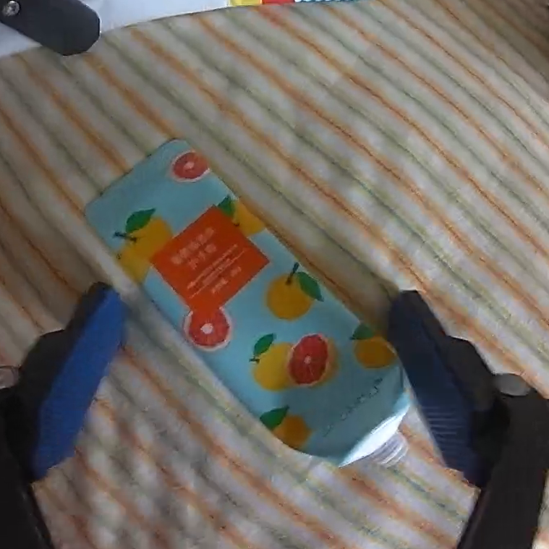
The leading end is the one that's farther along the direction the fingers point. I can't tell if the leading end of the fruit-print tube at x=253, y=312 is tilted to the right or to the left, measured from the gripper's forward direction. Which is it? to the left
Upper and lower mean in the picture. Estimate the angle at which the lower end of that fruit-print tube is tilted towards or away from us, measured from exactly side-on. 7 deg towards us
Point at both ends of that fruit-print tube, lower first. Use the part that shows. x=384, y=447 and x=130, y=169
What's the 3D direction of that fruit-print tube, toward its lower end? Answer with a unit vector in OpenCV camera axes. [0.67, 0.73, -0.13]
